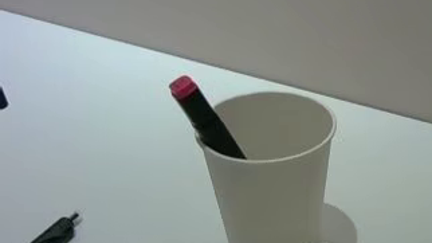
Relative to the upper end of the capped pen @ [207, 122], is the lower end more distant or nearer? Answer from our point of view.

More distant.

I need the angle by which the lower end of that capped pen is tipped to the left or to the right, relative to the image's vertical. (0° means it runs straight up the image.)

Right by 36°.

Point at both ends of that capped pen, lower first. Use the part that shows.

[237, 163] and [176, 79]

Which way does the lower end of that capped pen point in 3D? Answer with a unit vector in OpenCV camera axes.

[0.47, 0.70, 0.54]

